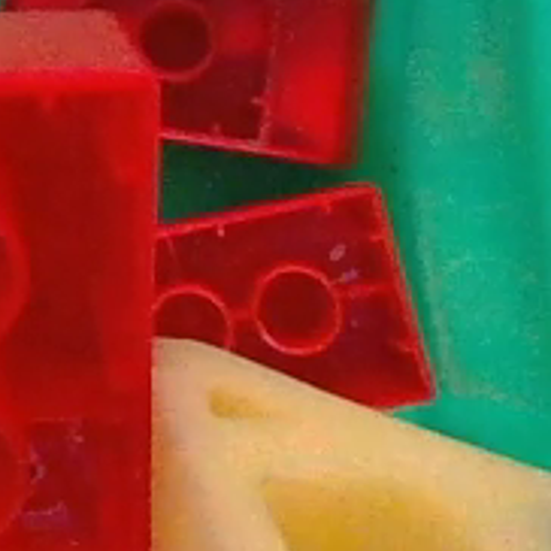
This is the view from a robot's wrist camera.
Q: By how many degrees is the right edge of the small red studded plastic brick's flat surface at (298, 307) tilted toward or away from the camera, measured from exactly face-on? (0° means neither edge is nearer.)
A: Away by 6°.
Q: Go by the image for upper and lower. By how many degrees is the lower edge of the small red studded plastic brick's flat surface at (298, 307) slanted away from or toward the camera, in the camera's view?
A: Away by 6°.
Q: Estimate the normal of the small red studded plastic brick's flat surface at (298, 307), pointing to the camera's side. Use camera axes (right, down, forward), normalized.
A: (0.08, 0.09, -0.99)
